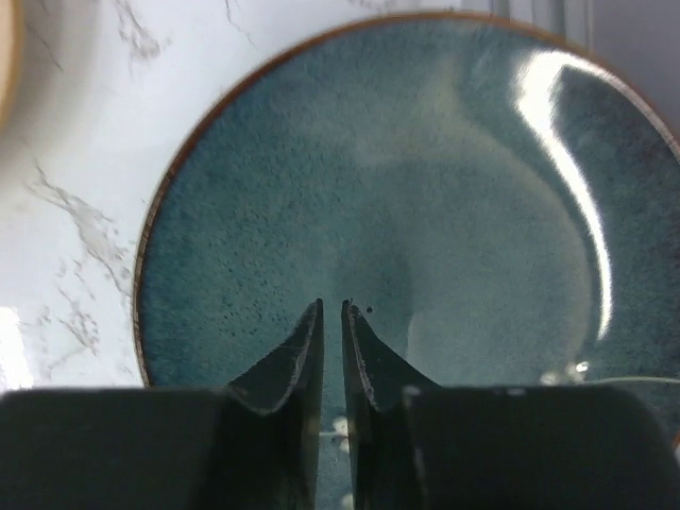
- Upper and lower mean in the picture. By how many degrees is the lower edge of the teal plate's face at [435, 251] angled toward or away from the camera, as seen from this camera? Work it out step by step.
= Normal (right, down, forward): x=0.01, y=0.14, z=-0.99
Result: 8 deg away from the camera
